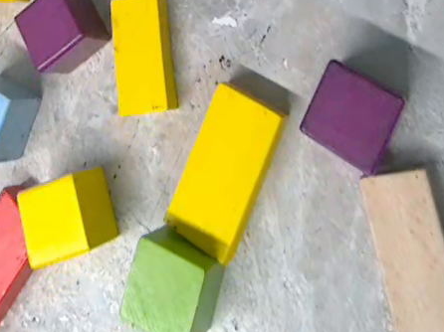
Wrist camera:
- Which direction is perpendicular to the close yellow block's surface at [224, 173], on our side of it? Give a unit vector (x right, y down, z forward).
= [-0.20, 0.11, -0.97]
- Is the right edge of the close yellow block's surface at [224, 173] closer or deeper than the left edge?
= closer
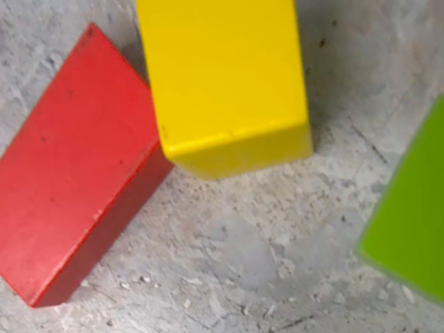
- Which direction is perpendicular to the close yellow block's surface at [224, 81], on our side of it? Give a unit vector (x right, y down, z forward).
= [-0.21, -0.08, -0.97]
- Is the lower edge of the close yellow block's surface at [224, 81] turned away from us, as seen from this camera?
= no
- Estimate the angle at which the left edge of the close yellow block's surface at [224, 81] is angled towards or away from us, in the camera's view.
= 12 degrees away
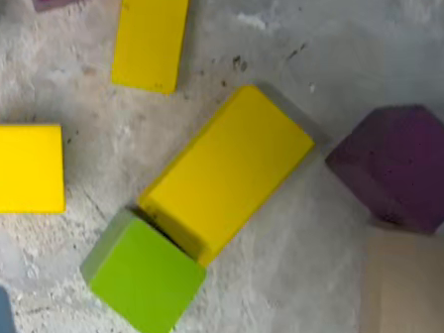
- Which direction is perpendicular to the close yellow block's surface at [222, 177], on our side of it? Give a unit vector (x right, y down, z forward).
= [0.31, 0.04, -0.95]
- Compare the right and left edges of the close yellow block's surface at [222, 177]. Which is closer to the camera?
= left
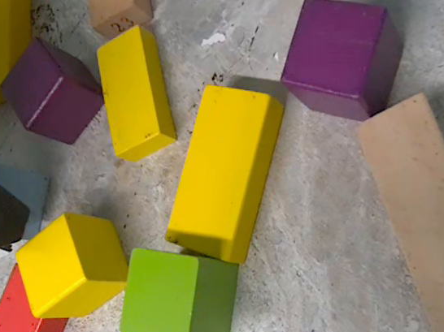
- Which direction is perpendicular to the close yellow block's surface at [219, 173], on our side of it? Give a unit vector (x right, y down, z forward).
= [-0.41, -0.19, -0.89]
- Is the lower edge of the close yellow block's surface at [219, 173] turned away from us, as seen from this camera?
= no
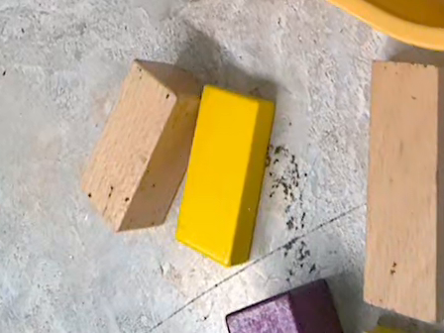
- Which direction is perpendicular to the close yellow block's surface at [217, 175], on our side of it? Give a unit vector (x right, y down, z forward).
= [-0.46, 0.04, -0.89]
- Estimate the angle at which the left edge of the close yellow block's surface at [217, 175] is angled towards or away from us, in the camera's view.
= 28 degrees away
